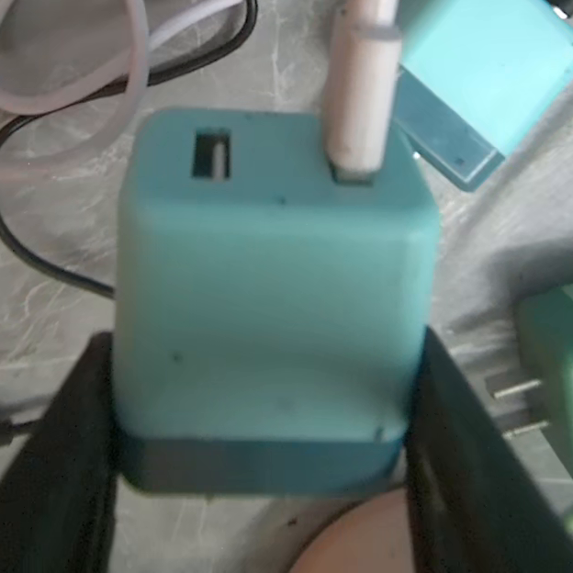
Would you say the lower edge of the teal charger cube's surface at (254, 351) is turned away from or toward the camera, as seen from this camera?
away from the camera

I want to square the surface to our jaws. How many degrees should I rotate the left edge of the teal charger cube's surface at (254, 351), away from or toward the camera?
turn it 2° away from the camera

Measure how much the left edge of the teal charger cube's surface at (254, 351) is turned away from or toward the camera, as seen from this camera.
2° toward the camera

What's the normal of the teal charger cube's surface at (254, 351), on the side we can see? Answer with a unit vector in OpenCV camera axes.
[0.08, 0.59, -0.81]

